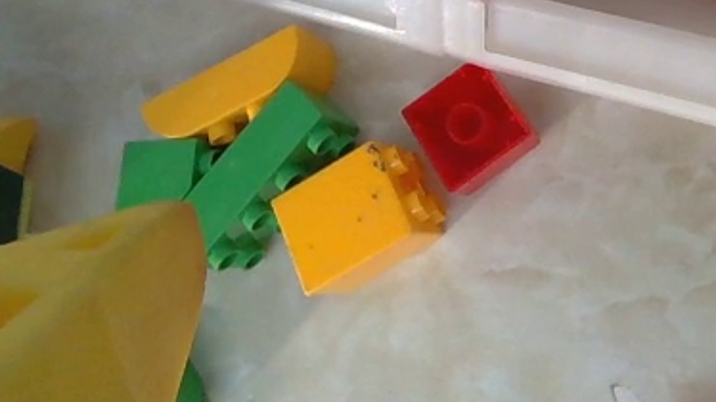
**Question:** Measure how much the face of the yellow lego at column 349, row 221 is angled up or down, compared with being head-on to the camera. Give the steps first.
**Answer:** Normal (right, down, forward): [-0.39, -0.07, -0.92]
Result: Up by 3°.

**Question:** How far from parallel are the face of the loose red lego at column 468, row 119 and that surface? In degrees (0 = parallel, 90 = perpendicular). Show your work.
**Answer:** Normal (right, down, forward): [-0.38, 0.09, -0.92]
Other normal: [-0.39, -0.07, -0.92]
Result: 9°.

